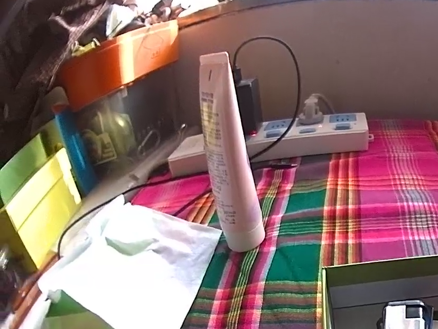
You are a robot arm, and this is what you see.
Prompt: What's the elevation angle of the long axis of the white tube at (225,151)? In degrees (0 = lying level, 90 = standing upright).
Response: 87°

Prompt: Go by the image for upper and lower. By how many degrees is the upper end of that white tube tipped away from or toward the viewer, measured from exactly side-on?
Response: toward the viewer by 19°

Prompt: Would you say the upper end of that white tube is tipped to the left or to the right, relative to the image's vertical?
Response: to the left

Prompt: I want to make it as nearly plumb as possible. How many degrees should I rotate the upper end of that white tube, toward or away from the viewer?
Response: turn it toward the viewer by 3°

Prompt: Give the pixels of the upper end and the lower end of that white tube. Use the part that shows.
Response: (212,52) and (250,249)

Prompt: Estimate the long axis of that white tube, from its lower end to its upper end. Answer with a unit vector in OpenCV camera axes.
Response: [-0.26, -0.91, -0.32]

